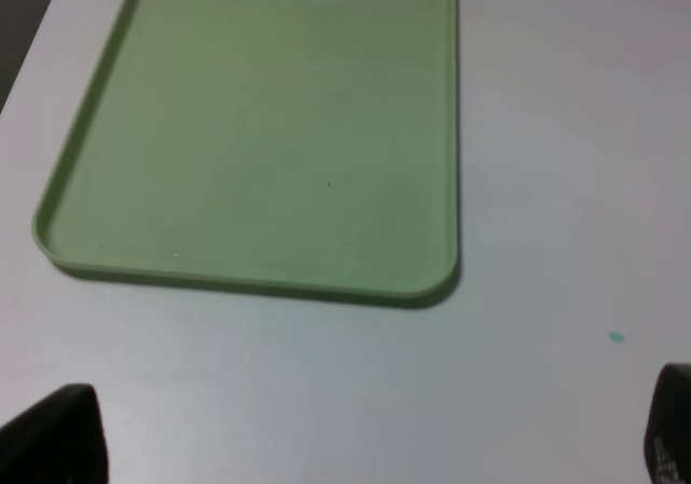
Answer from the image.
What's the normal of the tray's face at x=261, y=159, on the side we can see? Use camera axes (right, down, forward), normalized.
(0.04, -0.56, -0.83)
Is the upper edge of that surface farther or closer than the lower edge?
Farther
